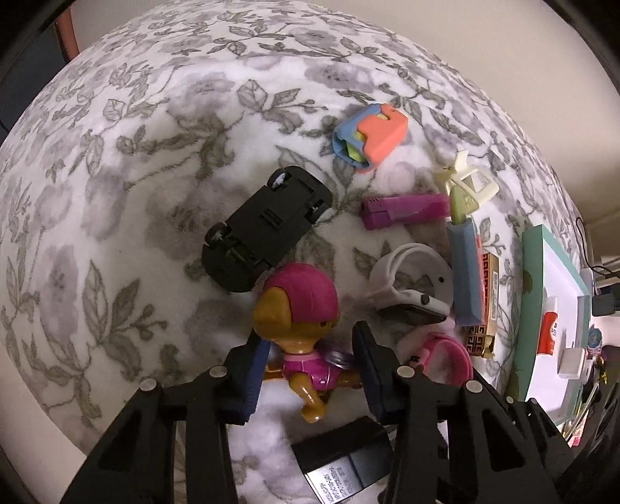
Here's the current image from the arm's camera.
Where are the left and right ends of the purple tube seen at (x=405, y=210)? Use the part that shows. (x=361, y=216) and (x=450, y=205)
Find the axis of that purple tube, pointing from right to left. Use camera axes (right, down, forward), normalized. [-0.94, 0.20, -0.27]
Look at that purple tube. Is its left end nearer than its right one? yes
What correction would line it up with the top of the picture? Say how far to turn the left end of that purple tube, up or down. turn it up by 7°
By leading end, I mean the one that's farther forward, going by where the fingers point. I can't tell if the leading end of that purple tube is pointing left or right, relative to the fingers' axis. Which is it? right
